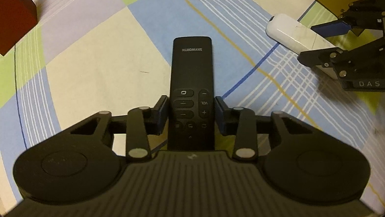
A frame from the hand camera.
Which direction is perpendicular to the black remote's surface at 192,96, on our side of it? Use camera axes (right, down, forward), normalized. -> (-0.05, -0.24, -0.97)
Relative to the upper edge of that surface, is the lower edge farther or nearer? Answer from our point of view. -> nearer
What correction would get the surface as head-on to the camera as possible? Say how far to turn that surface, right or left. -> turn it right by 3°
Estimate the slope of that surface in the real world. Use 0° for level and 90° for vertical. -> 1°
